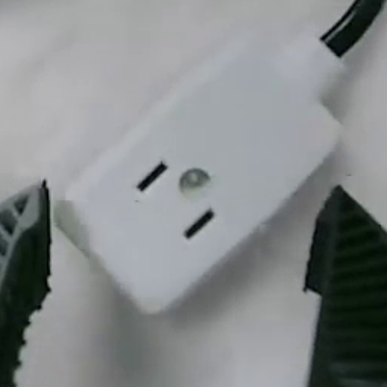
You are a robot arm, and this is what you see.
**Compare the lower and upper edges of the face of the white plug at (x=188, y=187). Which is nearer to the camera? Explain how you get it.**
Normal (right, down, forward): (0.04, 0.26, -0.97)
Result: upper

